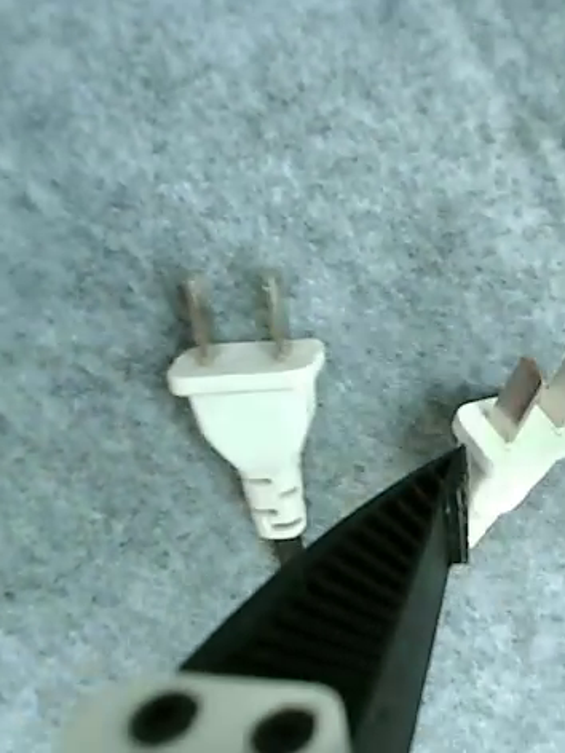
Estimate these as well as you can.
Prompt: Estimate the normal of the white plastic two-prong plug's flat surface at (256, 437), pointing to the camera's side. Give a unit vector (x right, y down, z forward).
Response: (-0.13, 0.54, -0.83)

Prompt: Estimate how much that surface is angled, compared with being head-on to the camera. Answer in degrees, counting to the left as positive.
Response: 11

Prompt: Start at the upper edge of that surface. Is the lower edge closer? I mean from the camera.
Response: no

